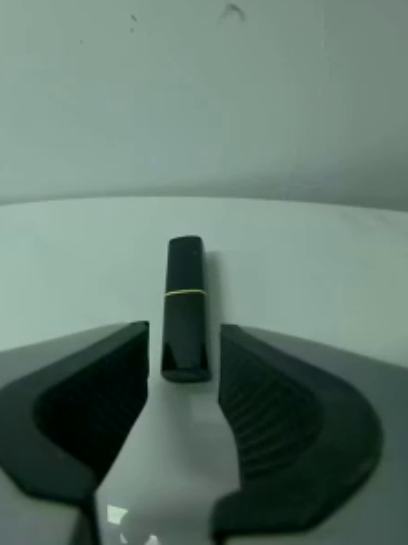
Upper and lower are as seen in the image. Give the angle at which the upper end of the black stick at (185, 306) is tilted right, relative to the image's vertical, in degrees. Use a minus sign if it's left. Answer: 1
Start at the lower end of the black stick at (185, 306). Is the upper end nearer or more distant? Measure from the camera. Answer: More distant
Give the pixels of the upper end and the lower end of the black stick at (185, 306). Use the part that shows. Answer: (187, 235) and (183, 381)
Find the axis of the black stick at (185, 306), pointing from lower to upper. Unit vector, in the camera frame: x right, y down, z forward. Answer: (-0.02, -0.84, 0.55)
